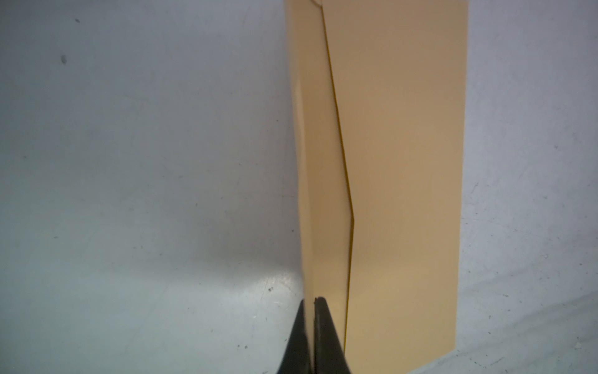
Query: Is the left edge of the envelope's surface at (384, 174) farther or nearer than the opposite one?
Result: nearer
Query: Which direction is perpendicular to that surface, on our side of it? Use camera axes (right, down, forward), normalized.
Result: [0.19, 0.16, -0.97]
